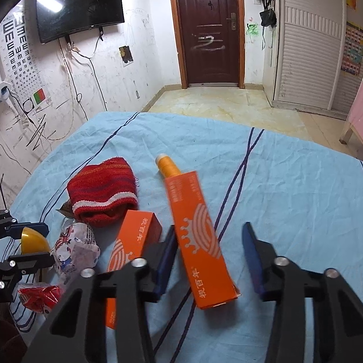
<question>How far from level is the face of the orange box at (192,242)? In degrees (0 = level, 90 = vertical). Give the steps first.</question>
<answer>Normal (right, down, forward): (-0.15, -0.52, -0.84)
Up: (-0.16, -0.65, -0.75)
Result: 9°.</answer>
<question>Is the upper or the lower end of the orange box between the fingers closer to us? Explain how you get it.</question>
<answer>Ends: upper (179,174); lower (219,304)
Axis, lower to upper (right, down, forward): (-0.22, -0.82, 0.53)
Result: The lower end.</answer>
